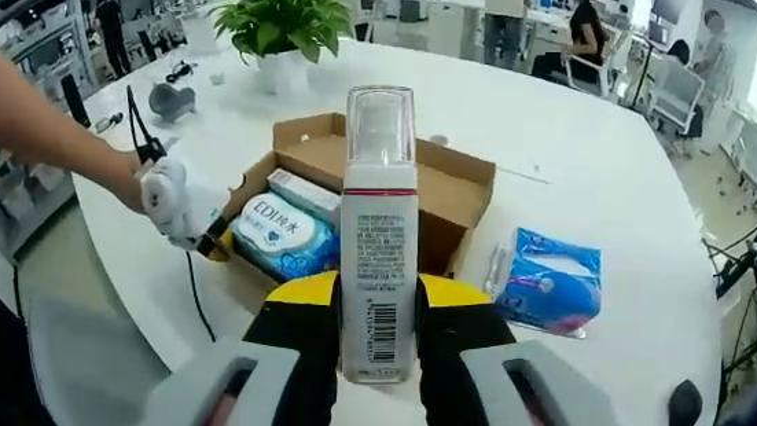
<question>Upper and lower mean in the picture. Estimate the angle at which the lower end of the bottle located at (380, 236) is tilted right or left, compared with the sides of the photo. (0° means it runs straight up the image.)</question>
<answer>left by 2 degrees</answer>
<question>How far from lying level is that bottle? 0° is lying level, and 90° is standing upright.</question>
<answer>41 degrees</answer>
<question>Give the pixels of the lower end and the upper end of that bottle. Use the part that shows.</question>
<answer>(372, 383) and (384, 87)</answer>
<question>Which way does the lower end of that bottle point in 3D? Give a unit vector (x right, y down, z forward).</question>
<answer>x=-0.04, y=1.00, z=0.00</answer>
